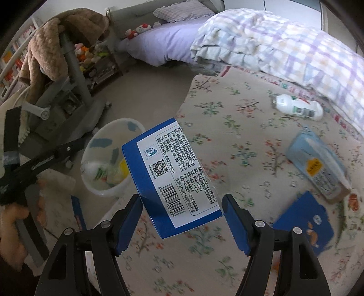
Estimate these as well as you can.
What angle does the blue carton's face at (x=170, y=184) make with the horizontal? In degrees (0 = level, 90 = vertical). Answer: 20°.
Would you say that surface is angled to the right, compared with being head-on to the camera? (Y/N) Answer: N
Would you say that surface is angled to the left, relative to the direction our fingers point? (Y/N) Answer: Y
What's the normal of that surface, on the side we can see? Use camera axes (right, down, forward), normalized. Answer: [-0.17, -0.22, -0.96]
